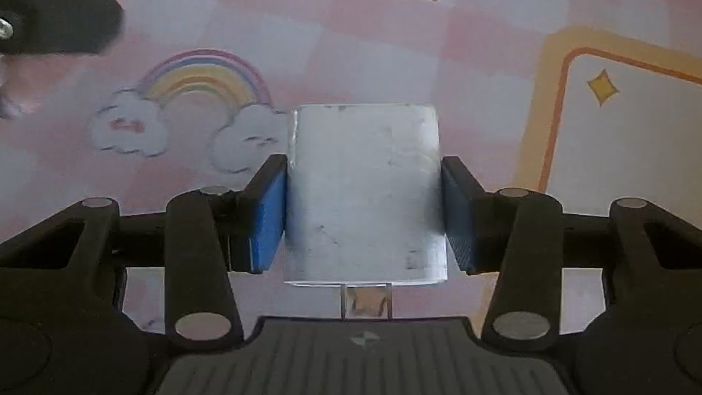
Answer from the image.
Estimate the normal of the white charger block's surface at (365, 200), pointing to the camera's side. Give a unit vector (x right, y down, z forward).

(0.01, -0.24, -0.97)

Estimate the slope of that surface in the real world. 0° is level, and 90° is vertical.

4°

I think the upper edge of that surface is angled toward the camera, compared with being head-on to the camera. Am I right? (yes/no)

no

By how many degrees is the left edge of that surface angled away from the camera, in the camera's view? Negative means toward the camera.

-2

